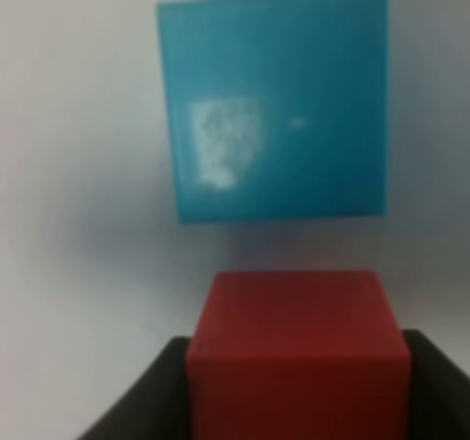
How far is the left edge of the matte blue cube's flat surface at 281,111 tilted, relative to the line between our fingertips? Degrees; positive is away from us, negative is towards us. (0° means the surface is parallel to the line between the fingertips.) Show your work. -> Normal (right, down, forward): (-0.09, 0.27, -0.96)
Line between the fingertips: (1.00, 0.01, -0.03)
Result: 4
